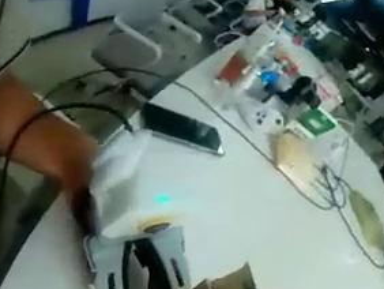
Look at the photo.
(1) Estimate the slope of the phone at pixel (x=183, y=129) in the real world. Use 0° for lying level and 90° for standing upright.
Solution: 1°
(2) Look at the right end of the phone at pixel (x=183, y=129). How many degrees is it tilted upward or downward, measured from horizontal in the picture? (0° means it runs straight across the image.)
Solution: 20° down
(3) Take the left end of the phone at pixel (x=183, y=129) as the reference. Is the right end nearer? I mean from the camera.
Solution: no
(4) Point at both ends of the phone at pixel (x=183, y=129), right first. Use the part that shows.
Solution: (x=227, y=146) and (x=139, y=113)
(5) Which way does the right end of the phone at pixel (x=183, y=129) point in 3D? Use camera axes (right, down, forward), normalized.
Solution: (0.84, 0.31, 0.45)
